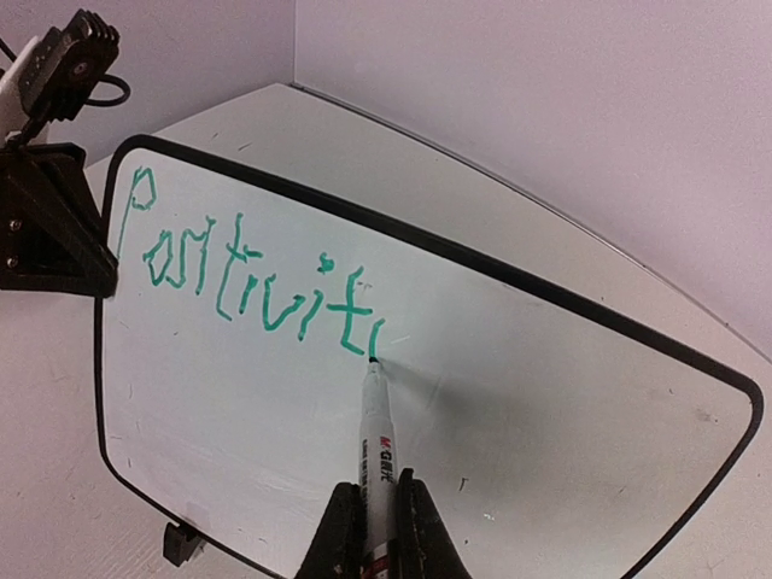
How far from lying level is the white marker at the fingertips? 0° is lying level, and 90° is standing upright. 33°
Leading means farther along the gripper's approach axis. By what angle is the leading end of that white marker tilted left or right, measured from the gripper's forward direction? 1° left
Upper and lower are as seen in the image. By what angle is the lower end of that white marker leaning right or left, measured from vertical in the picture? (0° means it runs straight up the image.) 1° right
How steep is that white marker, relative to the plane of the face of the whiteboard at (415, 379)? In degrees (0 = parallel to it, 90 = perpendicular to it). 74°
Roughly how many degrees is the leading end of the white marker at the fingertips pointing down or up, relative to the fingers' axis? 10° down
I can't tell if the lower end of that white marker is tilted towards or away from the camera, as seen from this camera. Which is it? towards the camera
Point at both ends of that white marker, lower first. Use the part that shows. (381, 578) and (375, 358)
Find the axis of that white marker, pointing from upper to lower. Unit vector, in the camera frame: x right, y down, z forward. x=0.03, y=0.28, z=-0.96
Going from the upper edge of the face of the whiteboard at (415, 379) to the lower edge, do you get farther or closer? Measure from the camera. farther
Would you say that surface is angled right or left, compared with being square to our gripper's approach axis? left
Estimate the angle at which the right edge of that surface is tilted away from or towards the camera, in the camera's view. 11° towards the camera
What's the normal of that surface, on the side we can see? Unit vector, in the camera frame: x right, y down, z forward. x=-0.24, y=0.24, z=-0.94
